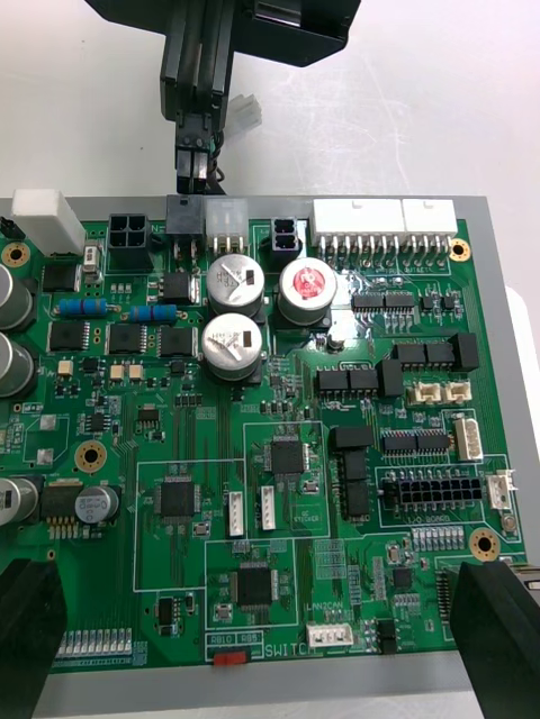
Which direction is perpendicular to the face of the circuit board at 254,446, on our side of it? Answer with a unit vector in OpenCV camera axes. (0.06, -0.26, -0.96)
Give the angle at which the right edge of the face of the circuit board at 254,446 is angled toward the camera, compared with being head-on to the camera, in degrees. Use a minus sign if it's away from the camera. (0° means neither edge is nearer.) -2
